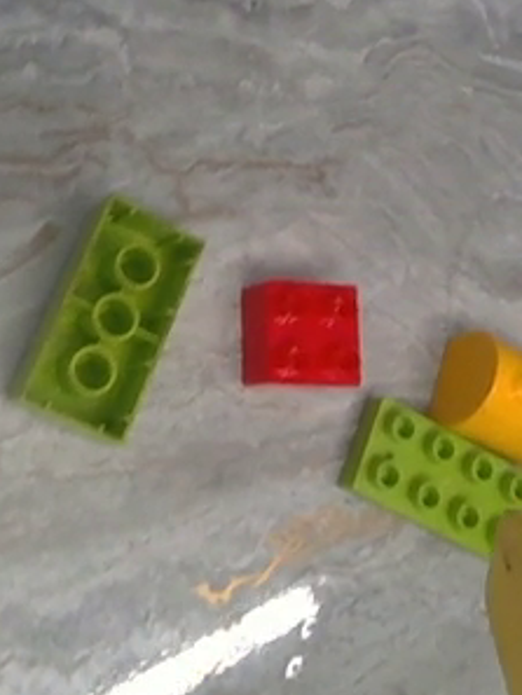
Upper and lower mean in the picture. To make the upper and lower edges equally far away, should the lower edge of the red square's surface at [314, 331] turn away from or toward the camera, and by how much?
Turn it away from the camera by 5 degrees
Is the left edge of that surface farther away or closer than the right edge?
Closer
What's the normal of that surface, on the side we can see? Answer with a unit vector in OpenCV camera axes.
[0.33, -0.07, -0.94]
